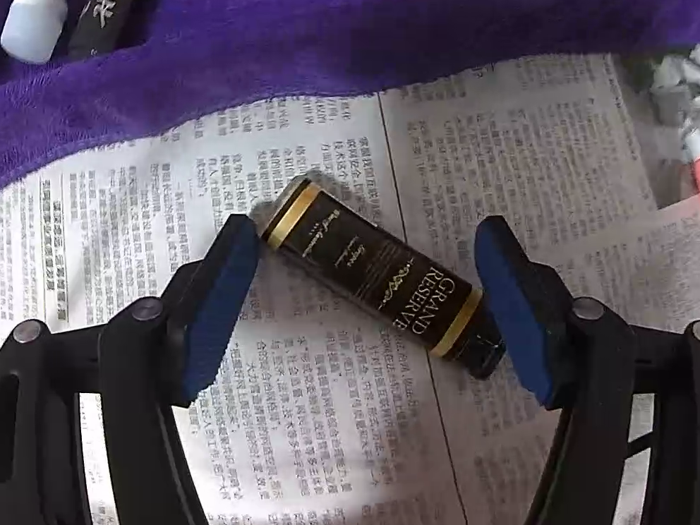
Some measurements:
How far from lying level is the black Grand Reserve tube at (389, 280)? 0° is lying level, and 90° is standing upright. 2°.
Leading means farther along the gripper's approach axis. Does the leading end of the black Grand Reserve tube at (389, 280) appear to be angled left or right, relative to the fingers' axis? Left.
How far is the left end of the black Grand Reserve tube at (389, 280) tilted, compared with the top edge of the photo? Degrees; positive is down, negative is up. -34
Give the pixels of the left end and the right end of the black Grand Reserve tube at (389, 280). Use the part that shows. (277, 199) and (505, 353)
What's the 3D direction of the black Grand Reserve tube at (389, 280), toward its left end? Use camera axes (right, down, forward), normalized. x=-0.81, y=-0.58, z=-0.03
